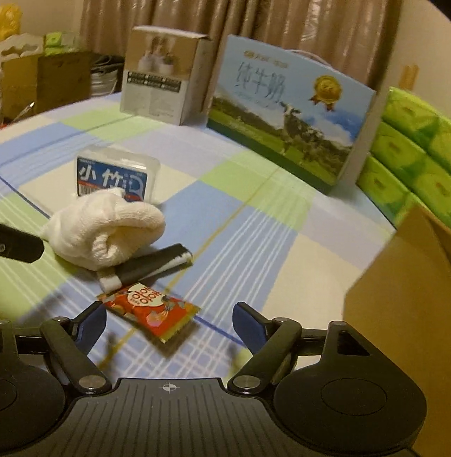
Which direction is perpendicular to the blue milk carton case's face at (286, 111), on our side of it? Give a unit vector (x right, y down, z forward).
x=-0.54, y=0.38, z=-0.75
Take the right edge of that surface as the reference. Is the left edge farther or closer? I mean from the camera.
farther
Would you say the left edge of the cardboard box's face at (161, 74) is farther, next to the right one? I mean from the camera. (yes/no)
yes
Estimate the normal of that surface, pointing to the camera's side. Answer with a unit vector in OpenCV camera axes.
x=-0.18, y=0.58, z=-0.80
